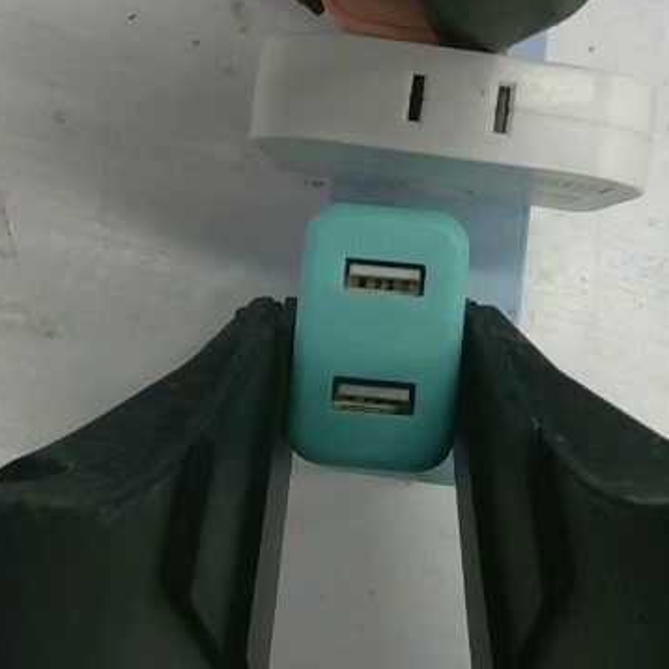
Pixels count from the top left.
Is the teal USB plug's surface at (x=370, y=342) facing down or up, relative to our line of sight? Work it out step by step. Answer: Normal (right, down, forward): [-0.02, 0.15, -0.99]
Result: down
